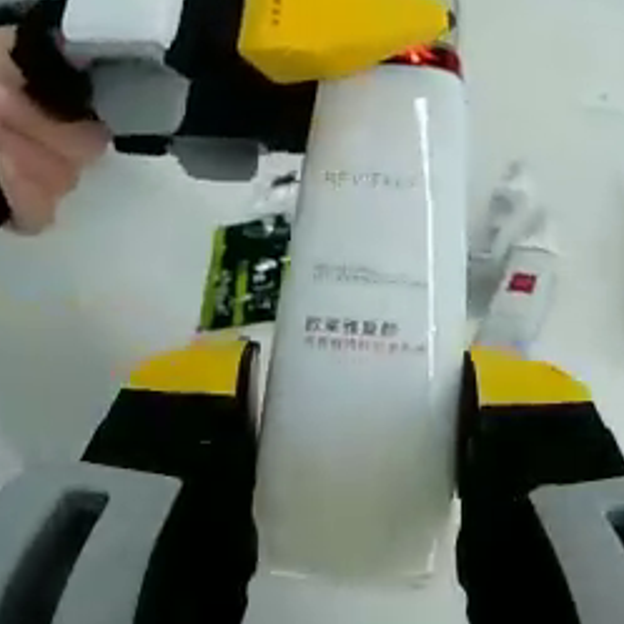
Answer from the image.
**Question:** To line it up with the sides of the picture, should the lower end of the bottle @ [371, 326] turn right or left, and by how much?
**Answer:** turn it 6 degrees right

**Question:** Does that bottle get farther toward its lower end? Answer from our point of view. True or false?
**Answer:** false

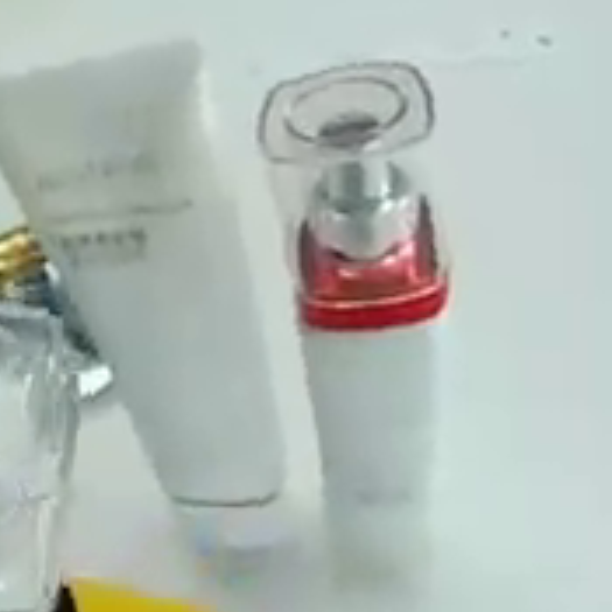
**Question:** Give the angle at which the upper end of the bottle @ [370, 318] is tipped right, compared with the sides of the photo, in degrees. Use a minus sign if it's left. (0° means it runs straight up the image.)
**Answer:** -3

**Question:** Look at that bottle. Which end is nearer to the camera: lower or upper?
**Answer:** upper

